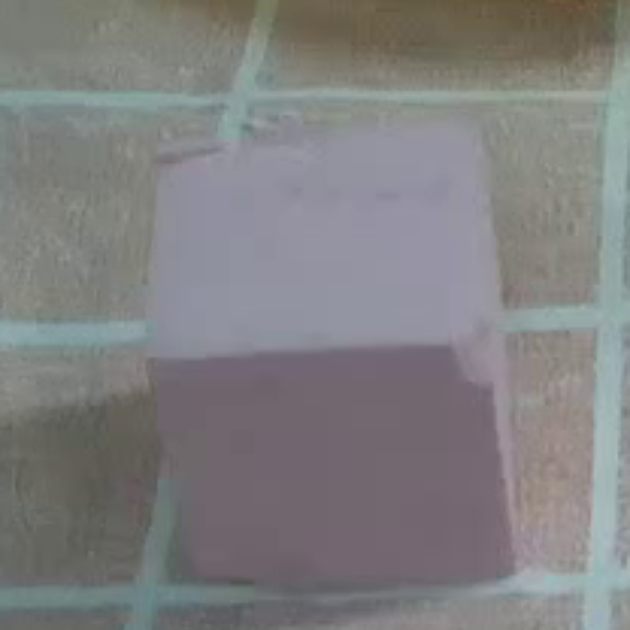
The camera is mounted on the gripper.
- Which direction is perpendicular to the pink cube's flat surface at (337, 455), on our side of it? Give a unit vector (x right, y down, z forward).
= x=-0.08, y=0.67, z=-0.73
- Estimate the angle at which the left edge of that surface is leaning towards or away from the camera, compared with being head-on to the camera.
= away by 6°
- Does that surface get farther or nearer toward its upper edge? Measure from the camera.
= nearer
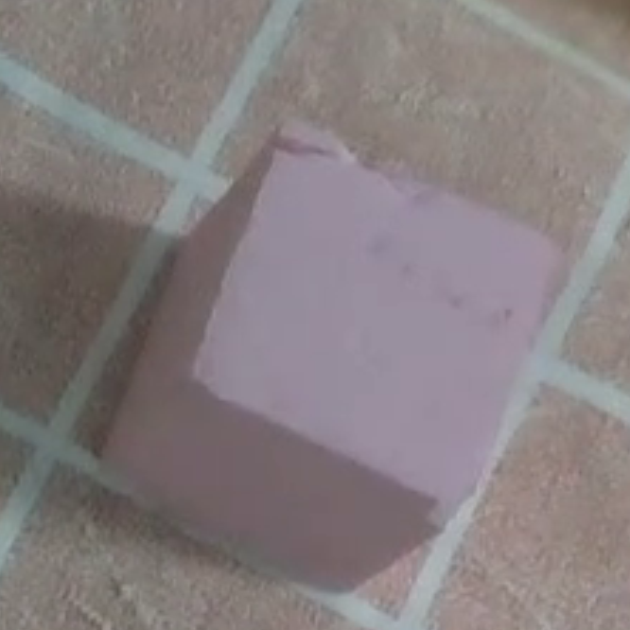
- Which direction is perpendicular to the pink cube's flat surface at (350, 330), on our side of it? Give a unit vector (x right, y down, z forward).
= x=0.37, y=-0.37, z=-0.85
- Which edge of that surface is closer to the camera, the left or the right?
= left
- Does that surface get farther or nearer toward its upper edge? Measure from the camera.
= farther
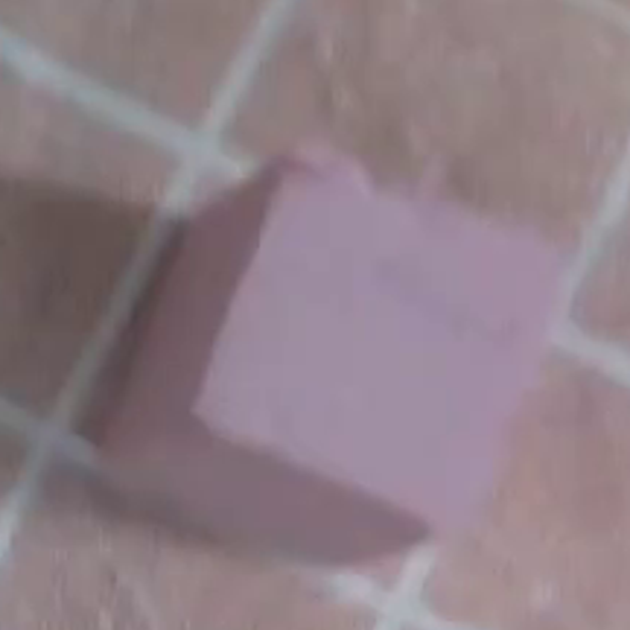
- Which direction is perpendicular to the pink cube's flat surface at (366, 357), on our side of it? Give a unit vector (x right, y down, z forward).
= x=0.36, y=-0.23, z=-0.91
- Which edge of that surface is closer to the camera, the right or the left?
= left
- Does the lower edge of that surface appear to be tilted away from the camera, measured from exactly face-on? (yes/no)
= no
